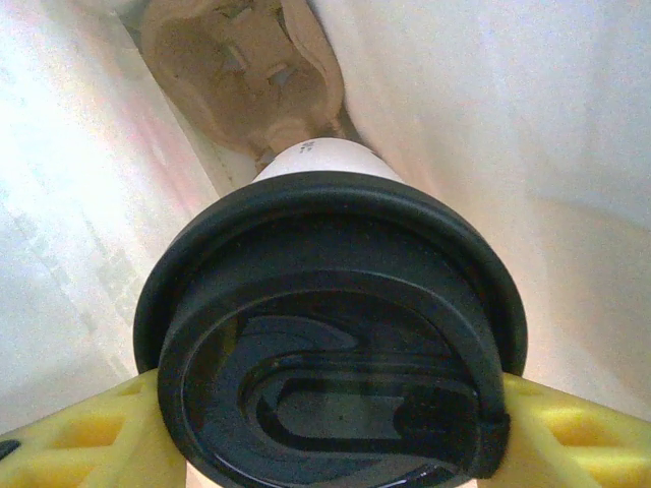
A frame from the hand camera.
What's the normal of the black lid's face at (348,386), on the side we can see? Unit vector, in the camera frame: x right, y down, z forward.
(-0.06, 0.34, -0.94)
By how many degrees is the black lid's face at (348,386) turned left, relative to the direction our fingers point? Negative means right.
3
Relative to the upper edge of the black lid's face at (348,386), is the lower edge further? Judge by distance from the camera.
yep
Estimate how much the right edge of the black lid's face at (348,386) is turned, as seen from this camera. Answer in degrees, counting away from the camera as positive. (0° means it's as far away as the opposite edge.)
-1
